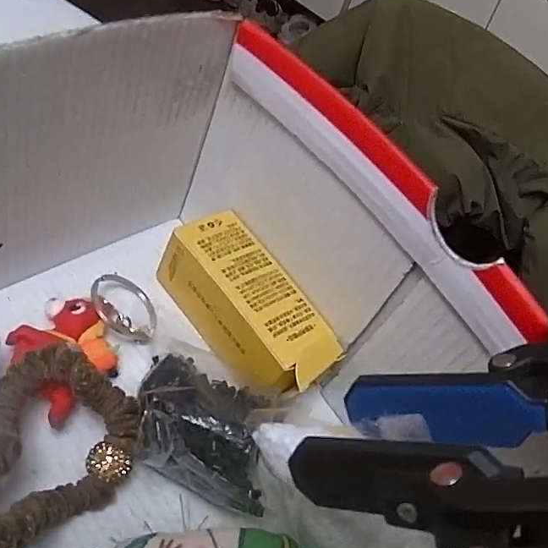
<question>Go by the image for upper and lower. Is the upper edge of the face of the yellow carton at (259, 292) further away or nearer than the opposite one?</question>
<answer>Further away.</answer>
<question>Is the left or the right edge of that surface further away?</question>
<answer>The right edge.</answer>
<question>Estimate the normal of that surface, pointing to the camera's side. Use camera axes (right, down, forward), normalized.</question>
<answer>x=0.38, y=-0.61, z=-0.70</answer>
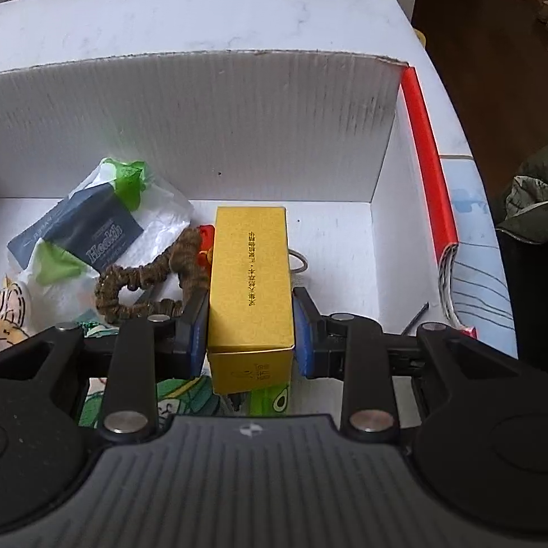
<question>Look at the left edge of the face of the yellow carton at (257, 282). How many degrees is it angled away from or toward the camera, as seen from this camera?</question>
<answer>Toward the camera by 1 deg.</answer>
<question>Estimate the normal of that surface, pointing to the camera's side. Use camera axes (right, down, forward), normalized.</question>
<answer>x=0.04, y=-0.60, z=-0.80</answer>
